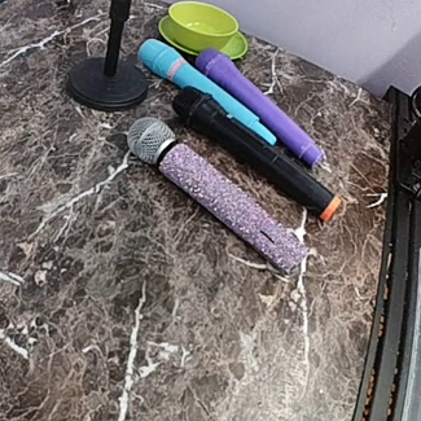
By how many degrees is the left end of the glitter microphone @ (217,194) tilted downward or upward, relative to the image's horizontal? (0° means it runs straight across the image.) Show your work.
Ends: left (131,127); right (300,262)
Result: Up by 39 deg.

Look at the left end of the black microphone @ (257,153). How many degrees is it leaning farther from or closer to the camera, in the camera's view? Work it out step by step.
Ends: left (177,95); right (334,214)
Axis, right to left (right, down, forward): x=-0.78, y=-0.62, z=0.14
Result: Farther by 8 deg.

